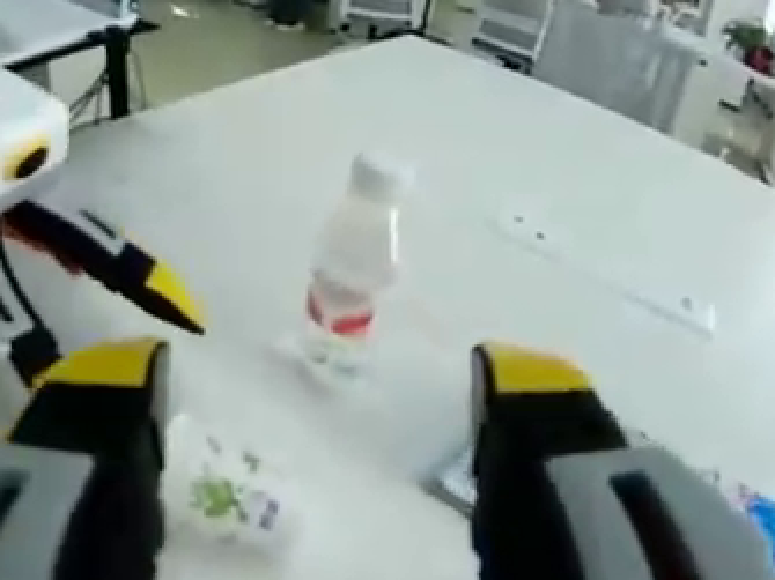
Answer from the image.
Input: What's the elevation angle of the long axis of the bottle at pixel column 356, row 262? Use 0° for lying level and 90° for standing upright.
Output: 79°
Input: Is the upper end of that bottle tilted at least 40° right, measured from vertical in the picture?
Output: no
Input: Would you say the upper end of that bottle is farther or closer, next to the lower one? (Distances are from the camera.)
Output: closer
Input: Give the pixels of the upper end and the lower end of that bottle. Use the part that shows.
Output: column 383, row 156 and column 325, row 368
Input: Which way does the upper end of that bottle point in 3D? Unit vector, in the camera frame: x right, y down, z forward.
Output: [0.25, -0.80, -0.54]
